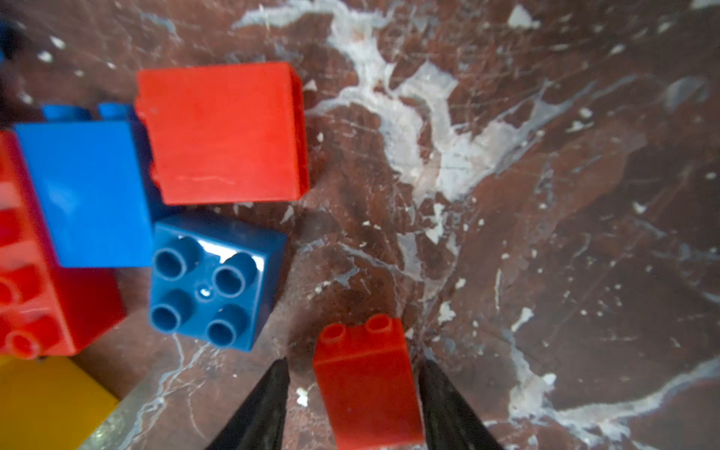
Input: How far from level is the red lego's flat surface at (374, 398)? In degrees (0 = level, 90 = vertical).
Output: 1°.
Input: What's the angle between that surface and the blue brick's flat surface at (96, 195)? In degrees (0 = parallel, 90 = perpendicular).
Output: 1°.
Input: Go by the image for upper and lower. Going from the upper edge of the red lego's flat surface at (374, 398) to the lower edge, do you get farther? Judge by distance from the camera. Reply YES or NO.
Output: YES
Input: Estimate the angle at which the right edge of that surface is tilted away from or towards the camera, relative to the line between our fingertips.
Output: 3° towards.
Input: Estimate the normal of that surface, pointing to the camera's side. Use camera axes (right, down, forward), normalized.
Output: [-0.01, 0.26, -0.97]
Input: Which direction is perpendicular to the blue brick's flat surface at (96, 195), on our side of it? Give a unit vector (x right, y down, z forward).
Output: [0.00, 0.26, -0.96]
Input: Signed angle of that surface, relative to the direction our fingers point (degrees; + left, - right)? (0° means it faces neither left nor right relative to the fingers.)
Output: 2
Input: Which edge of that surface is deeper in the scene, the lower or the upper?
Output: Lower.
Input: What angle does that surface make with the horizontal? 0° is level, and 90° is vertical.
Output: 0°.
